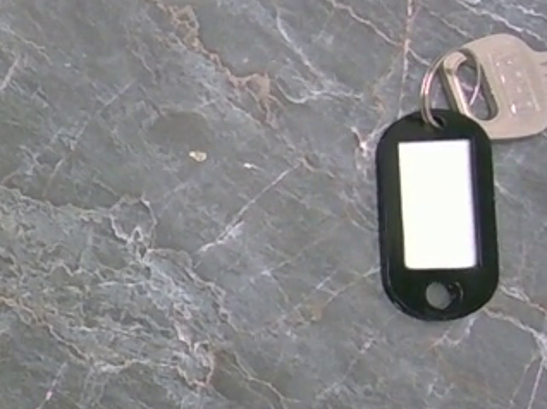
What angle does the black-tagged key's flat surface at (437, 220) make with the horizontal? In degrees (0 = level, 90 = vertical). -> 3°
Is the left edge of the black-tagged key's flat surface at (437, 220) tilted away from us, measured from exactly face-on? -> no
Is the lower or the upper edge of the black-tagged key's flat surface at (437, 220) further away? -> upper
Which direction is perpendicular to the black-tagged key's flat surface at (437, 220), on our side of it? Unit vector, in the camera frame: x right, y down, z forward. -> (0.42, -0.25, -0.87)
